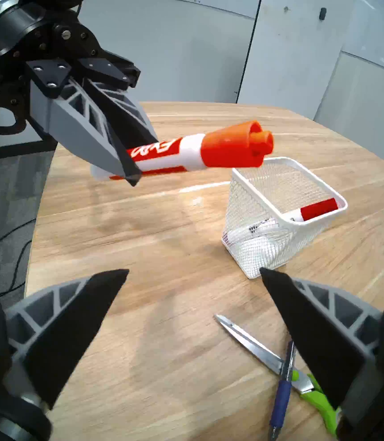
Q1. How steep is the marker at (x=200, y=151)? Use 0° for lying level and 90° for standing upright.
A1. 29 degrees

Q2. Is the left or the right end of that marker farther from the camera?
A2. left

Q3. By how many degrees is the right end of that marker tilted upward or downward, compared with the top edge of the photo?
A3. 9 degrees up

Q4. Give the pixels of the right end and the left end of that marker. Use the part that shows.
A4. (x=273, y=141) and (x=130, y=163)

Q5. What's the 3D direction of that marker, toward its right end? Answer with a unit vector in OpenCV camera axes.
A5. x=0.80, y=0.06, z=-0.60

